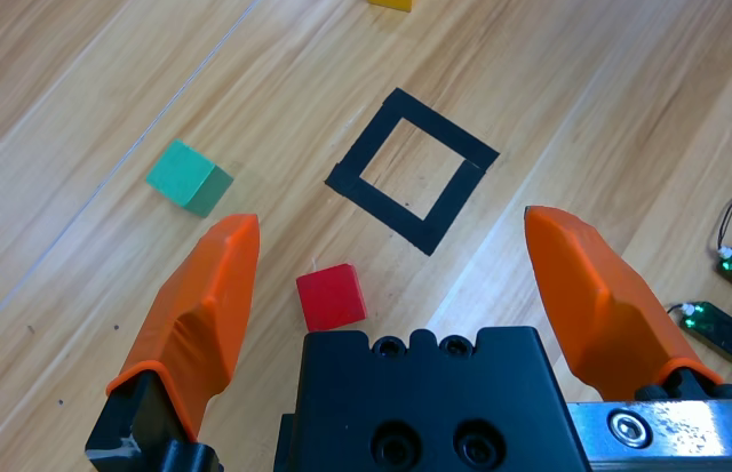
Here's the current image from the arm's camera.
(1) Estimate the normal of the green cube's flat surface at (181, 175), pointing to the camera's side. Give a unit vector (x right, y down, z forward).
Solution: x=-0.05, y=-0.13, z=-0.99
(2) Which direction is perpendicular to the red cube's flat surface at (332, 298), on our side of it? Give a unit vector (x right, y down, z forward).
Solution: x=-0.04, y=-0.12, z=-0.99
